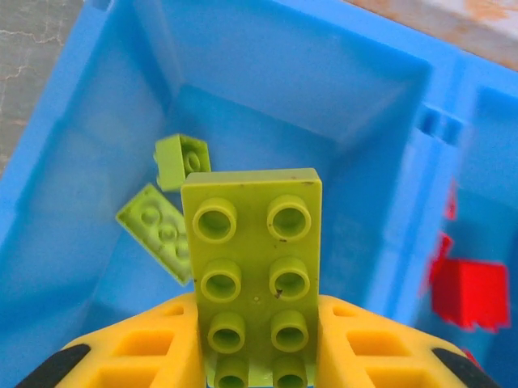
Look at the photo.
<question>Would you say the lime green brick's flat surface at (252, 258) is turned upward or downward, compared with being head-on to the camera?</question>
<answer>Down</answer>
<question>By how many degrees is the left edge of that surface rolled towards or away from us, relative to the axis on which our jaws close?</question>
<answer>0°</answer>
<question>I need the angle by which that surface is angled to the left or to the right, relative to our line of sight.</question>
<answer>2° left</answer>
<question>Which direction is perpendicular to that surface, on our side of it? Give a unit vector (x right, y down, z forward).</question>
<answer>[-0.01, 0.26, -0.96]</answer>
